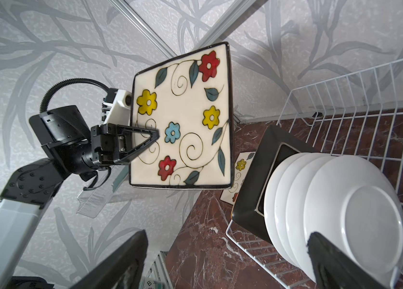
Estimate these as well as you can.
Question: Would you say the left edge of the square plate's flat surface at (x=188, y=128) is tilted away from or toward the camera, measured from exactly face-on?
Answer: away

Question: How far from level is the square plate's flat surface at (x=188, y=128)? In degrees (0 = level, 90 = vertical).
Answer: 40°

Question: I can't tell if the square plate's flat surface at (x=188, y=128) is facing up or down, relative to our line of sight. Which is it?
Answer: up

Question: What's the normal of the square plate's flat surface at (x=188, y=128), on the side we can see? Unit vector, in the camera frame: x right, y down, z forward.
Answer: x=-0.53, y=-0.11, z=-0.84

